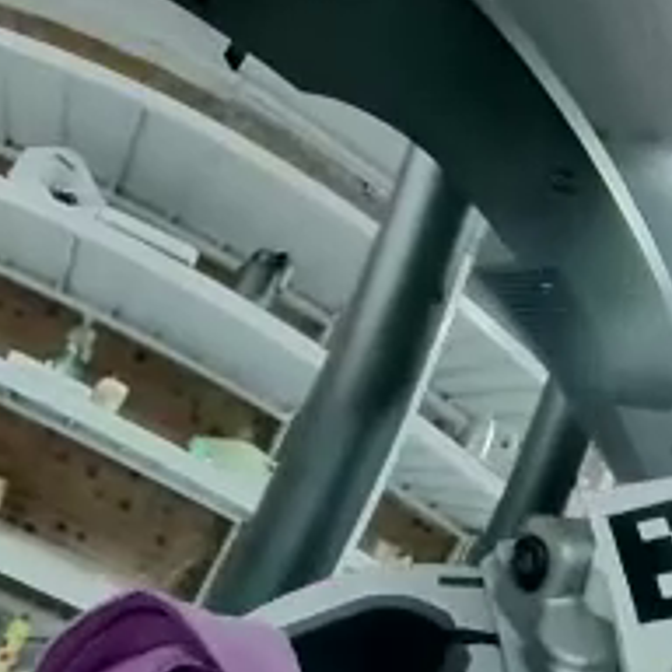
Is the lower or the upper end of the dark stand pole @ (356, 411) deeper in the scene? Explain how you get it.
Ends: lower (252, 628); upper (445, 161)
Axis, upper to lower (right, down, forward): (-0.34, 0.84, -0.41)
Result: upper

